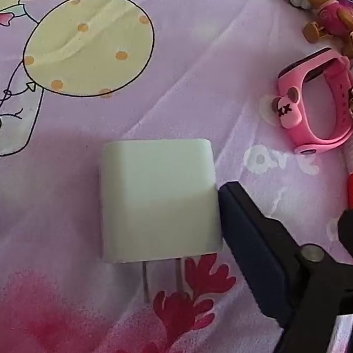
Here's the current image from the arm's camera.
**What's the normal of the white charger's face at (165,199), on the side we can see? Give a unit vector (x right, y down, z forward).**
[0.27, -0.19, -0.94]

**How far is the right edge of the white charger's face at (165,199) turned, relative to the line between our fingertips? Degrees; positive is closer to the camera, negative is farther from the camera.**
-1

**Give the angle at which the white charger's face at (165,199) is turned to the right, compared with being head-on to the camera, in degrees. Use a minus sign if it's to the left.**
14

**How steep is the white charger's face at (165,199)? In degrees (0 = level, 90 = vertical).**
4°.

